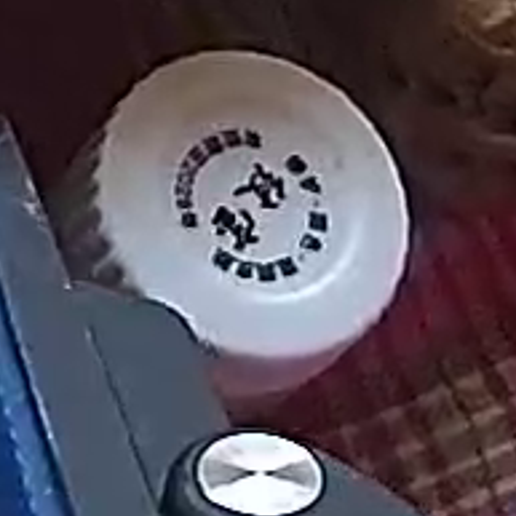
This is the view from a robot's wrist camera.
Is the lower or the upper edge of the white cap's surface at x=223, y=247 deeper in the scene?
the upper edge
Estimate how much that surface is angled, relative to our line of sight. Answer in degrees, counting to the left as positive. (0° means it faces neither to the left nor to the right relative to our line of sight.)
-24
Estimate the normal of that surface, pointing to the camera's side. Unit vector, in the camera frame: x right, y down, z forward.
[0.40, -0.37, -0.84]
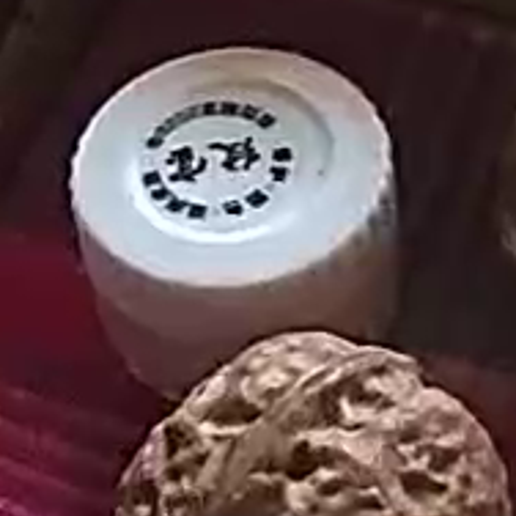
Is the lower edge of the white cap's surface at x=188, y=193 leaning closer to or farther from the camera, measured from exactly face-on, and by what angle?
closer to the camera by 40 degrees
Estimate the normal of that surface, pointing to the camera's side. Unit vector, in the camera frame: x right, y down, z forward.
[-0.10, -0.60, -0.79]
